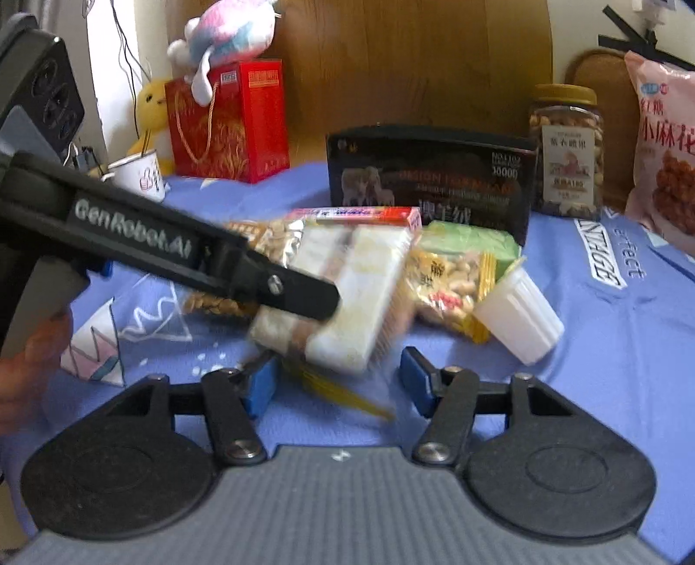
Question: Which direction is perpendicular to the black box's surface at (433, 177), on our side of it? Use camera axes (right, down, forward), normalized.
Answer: (-0.53, 0.46, -0.71)

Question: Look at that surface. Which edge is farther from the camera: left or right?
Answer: Left

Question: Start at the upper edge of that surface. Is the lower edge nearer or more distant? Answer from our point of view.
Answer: More distant

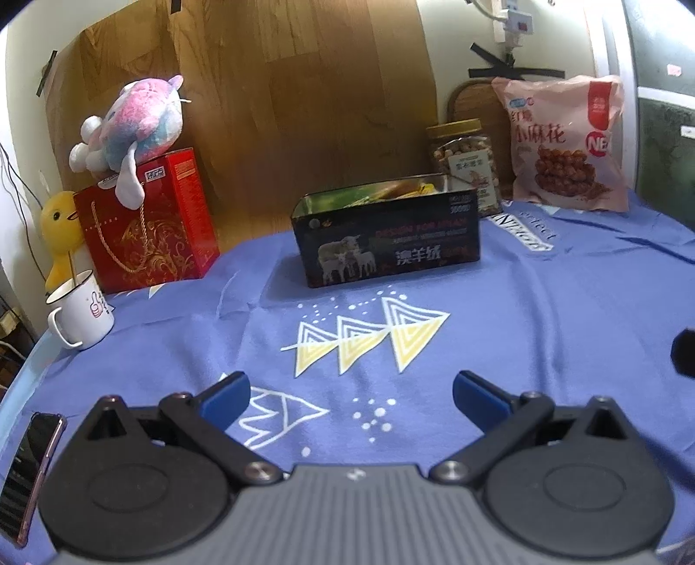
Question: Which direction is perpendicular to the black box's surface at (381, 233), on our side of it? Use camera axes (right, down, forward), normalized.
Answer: (0.02, 0.44, -0.90)

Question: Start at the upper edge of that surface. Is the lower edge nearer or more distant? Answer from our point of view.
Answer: More distant

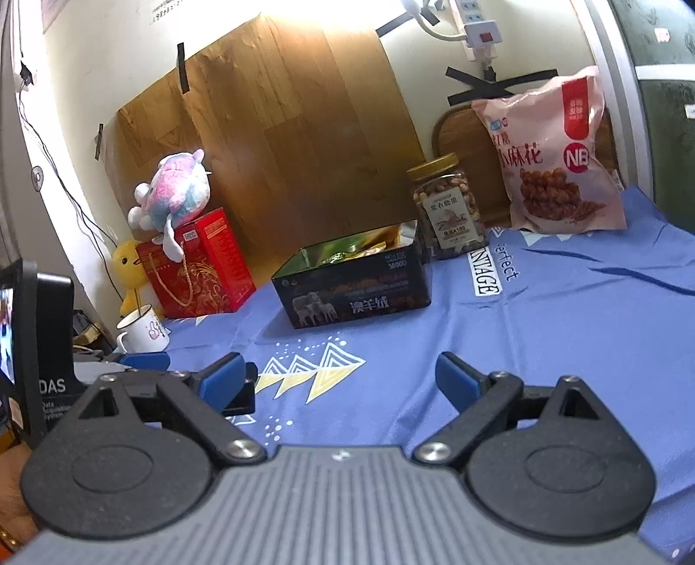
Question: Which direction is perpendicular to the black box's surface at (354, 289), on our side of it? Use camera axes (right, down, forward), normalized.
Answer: (-0.24, 0.43, -0.87)

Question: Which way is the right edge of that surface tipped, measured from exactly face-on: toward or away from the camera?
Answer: Toward

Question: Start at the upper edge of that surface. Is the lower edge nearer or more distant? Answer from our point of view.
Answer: More distant

